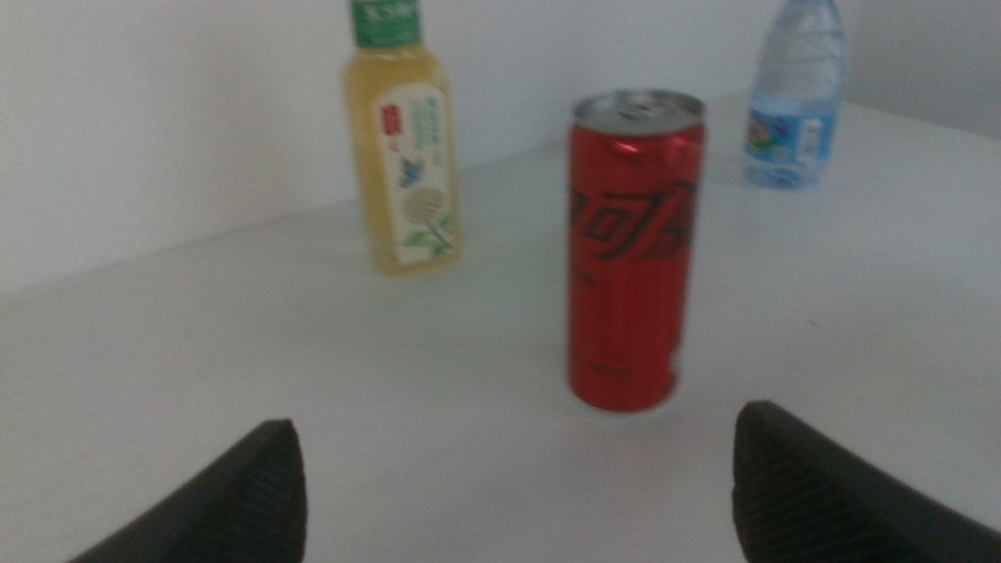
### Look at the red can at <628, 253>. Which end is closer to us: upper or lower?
the upper end

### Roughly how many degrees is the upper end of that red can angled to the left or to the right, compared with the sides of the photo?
to the right by 3 degrees

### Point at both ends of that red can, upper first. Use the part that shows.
<638, 90> and <619, 411>

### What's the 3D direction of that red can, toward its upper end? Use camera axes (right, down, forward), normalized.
(-0.05, -0.82, -0.57)

